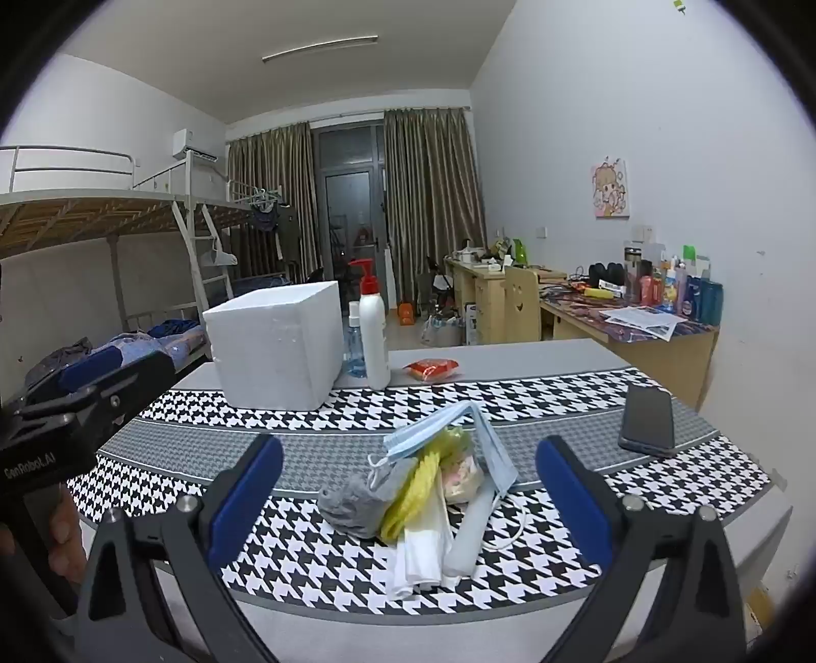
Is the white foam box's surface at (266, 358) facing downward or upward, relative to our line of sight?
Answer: down
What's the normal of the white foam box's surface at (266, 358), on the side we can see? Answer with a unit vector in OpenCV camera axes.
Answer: x=-0.06, y=0.30, z=-0.95
